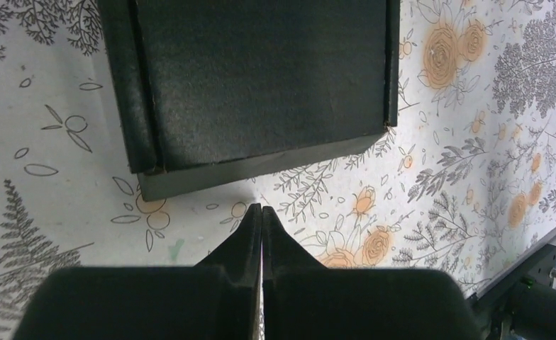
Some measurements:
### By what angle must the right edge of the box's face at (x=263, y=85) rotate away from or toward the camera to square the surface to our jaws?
Turn it 29° toward the camera.

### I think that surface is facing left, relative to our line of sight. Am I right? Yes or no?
No.

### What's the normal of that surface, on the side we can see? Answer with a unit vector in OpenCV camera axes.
(0.52, 0.16, -0.84)

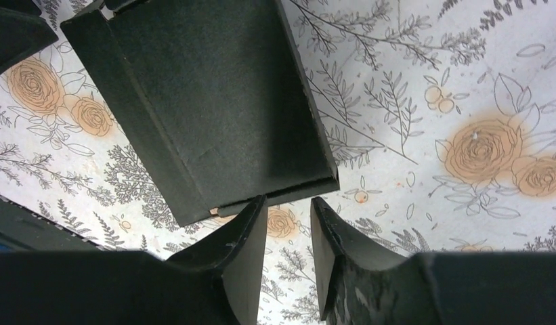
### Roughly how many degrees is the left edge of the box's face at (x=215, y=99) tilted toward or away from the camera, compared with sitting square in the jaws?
6° away.

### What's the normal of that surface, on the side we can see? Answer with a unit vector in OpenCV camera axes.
(-0.14, 0.41, -0.90)

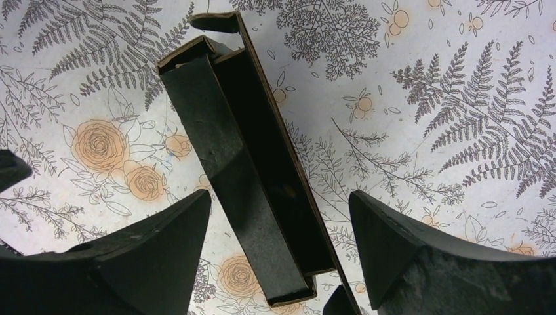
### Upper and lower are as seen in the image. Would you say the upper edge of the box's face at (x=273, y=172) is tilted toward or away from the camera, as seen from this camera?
Toward.

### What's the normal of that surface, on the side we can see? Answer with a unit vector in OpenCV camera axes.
(0.02, 0.21, -0.98)

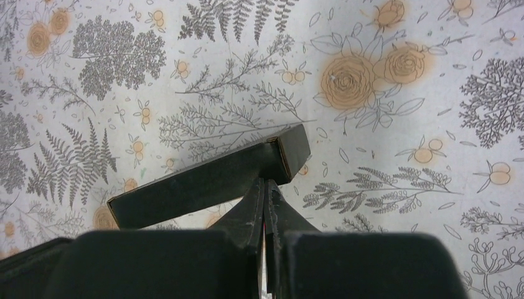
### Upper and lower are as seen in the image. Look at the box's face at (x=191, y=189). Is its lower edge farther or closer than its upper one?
Farther.

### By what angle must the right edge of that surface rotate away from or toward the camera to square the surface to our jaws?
Turn it 15° away from the camera.

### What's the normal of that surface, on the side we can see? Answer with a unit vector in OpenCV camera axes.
(-0.28, 0.16, -0.95)

